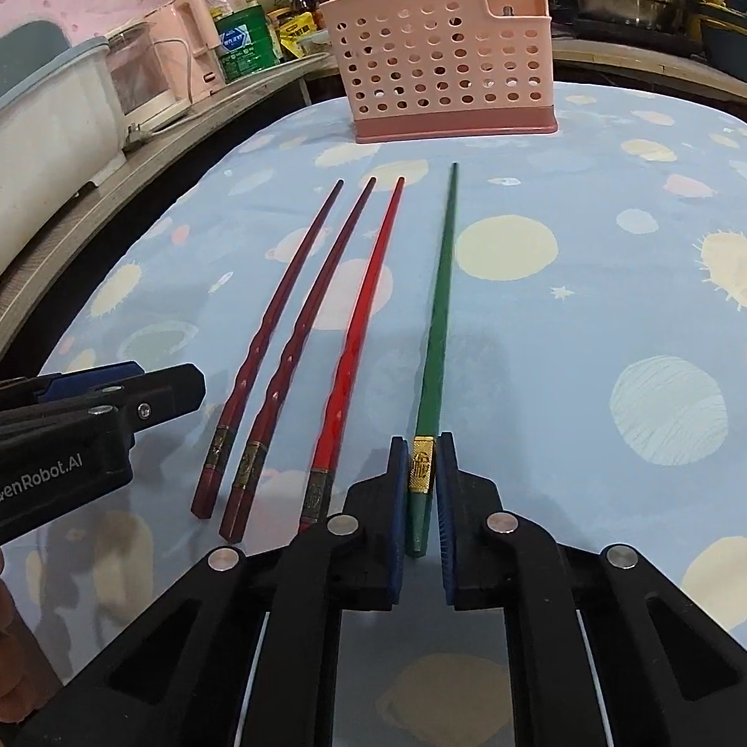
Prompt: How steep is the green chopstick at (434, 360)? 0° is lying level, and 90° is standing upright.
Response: 1°

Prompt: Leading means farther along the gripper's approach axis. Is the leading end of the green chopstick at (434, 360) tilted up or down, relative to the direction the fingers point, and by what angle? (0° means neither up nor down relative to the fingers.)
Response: 38° up

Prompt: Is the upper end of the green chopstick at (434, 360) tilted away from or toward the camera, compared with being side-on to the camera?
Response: Away

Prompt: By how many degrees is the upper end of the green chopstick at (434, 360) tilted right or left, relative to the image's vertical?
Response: 6° right

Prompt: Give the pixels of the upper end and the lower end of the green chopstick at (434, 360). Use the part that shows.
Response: (455, 163) and (412, 557)

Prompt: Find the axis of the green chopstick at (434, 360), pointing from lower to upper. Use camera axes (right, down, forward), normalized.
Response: (0.18, -0.82, 0.55)

